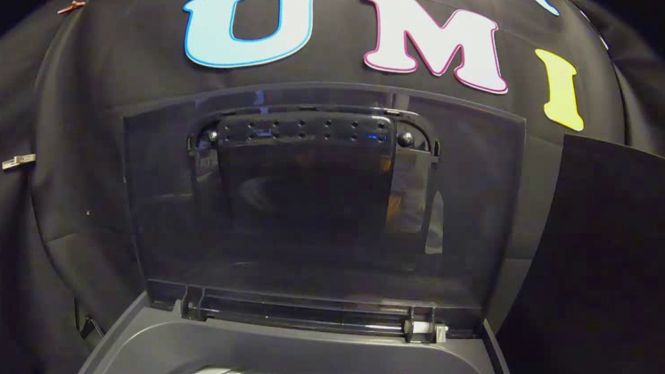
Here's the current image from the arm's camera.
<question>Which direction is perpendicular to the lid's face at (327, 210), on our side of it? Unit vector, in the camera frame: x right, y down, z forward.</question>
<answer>x=-0.05, y=0.13, z=-0.99</answer>
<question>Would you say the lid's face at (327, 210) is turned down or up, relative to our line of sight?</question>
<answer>down</answer>
